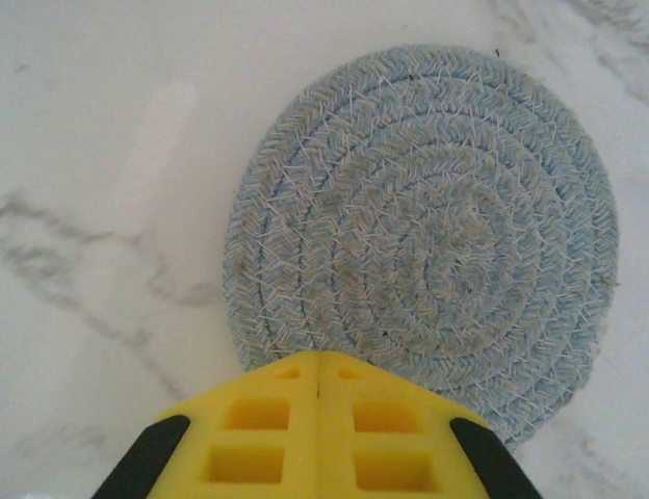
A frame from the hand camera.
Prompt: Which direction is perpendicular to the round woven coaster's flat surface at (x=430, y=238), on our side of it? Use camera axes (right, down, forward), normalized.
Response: x=0.17, y=0.02, z=-0.98

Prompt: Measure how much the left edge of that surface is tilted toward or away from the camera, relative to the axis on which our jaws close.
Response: 10° toward.

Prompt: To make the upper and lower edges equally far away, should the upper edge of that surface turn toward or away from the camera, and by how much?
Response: 0°.

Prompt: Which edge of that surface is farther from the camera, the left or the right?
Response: Right.

